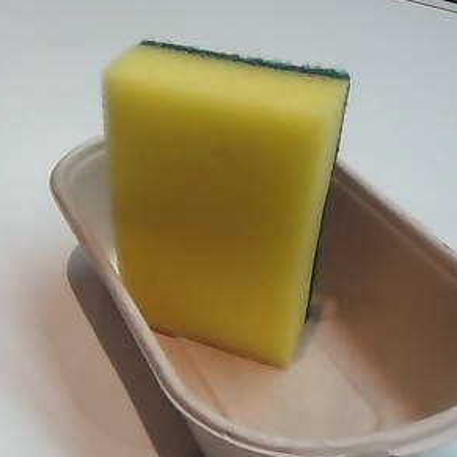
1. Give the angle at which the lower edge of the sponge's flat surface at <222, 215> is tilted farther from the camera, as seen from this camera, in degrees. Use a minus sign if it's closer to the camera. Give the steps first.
Normal (right, down, forward): [-0.35, 0.54, -0.77]
Result: 34
